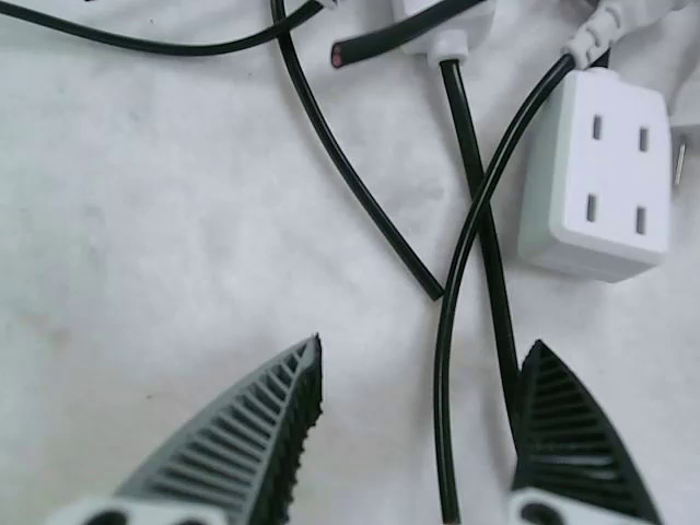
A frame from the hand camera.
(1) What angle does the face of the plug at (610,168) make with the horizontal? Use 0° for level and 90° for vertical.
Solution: 18 deg.
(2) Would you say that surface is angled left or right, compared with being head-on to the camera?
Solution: Right.
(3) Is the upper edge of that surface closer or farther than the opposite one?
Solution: Farther.
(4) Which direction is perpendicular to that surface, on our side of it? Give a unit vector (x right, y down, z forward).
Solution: x=0.17, y=-0.25, z=-0.95
